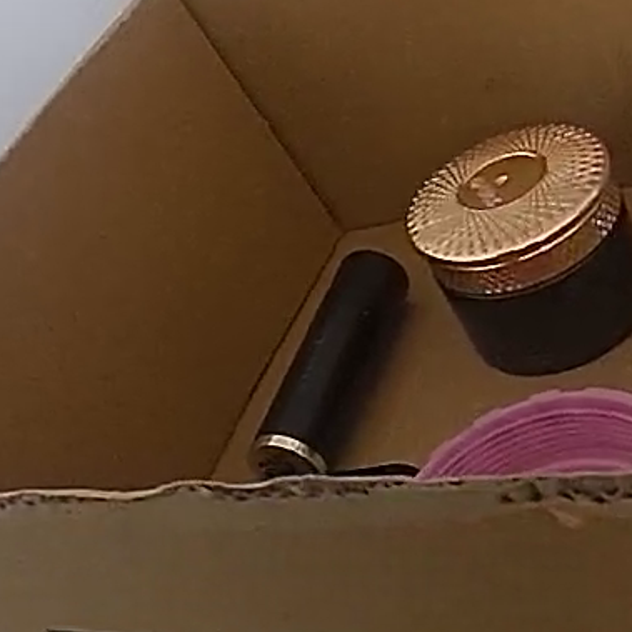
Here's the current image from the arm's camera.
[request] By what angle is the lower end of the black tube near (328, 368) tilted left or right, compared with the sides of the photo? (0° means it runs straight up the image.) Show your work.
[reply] Ends: lower (271, 482); upper (386, 254)
Result: 27 degrees left.
